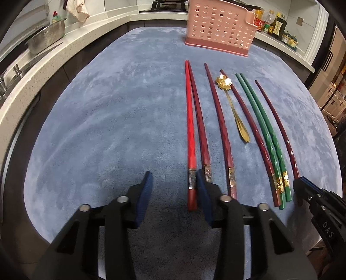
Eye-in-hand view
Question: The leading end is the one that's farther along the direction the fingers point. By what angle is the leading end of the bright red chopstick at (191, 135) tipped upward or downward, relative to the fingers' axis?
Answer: up by 46 degrees

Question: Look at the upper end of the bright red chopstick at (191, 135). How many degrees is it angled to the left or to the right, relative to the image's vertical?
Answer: left by 2 degrees

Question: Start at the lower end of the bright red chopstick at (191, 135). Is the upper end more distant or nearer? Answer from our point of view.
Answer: more distant

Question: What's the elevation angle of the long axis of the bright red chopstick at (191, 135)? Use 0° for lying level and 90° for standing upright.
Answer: 0 degrees

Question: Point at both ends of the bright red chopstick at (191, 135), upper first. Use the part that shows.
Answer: (186, 60) and (191, 211)

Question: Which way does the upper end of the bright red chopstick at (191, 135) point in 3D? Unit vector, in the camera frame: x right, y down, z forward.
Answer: x=0.04, y=-0.88, z=0.48

